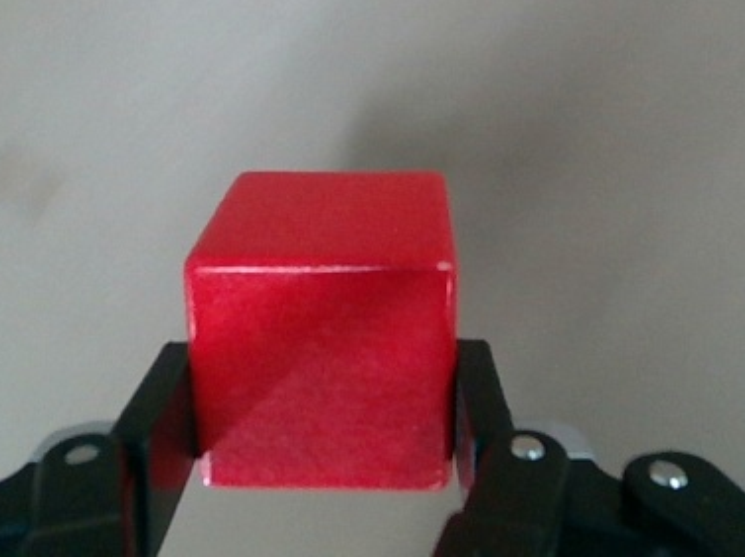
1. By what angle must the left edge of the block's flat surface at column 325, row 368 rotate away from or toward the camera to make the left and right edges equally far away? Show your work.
Normal (right, down, forward): x=-0.02, y=0.42, z=-0.91
Result: turn it 5° toward the camera
